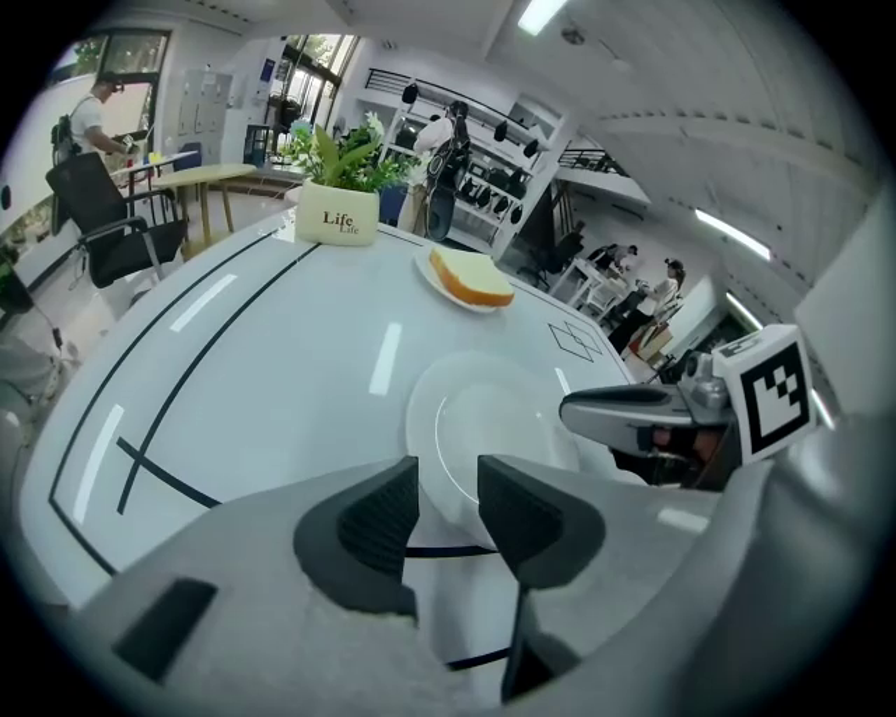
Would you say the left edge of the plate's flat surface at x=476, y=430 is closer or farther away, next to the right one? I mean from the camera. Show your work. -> Normal (right, down, forward): (0.37, -0.63, -0.68)
Result: closer
